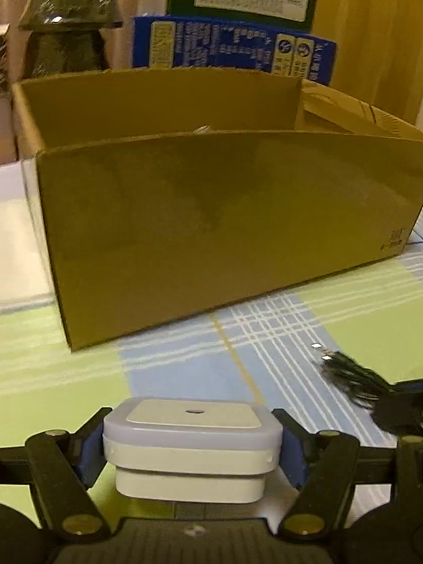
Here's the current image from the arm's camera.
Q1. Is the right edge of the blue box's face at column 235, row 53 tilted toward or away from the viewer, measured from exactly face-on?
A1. away

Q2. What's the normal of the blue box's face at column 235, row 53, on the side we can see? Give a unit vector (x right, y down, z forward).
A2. x=0.22, y=0.65, z=-0.73

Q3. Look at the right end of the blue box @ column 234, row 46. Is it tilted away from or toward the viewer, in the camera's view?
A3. away

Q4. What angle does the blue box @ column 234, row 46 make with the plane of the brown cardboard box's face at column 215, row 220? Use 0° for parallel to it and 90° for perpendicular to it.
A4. 17 degrees

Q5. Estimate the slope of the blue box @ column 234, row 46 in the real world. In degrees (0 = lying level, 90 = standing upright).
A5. 2 degrees

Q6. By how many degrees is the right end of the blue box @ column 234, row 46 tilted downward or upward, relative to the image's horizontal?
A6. down by 6 degrees

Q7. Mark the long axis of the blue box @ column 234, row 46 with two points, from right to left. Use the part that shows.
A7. column 334, row 63 and column 132, row 42

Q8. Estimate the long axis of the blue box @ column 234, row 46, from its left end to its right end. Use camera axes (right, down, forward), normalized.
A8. x=0.97, y=-0.07, z=0.23

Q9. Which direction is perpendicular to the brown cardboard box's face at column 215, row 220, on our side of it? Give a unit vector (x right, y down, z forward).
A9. x=0.49, y=0.58, z=-0.65

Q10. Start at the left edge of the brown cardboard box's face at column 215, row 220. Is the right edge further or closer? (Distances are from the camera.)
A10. further

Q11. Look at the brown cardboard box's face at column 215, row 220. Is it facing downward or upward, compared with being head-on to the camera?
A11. down

